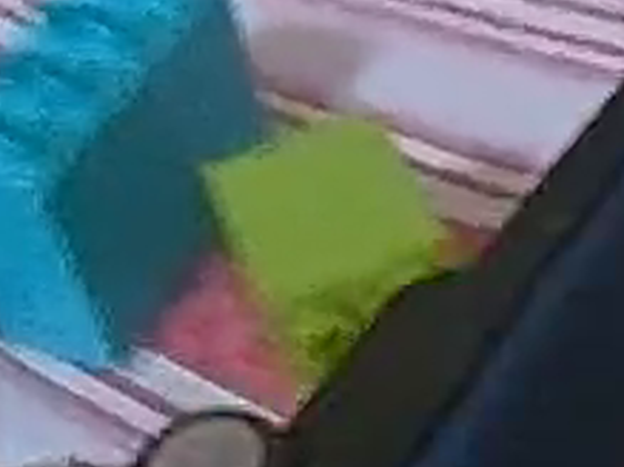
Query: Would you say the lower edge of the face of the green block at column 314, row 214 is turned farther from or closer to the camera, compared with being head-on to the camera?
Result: closer
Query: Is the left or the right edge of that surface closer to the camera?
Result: the right edge
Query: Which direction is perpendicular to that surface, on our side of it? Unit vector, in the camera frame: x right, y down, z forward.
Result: [-0.29, -0.73, -0.61]
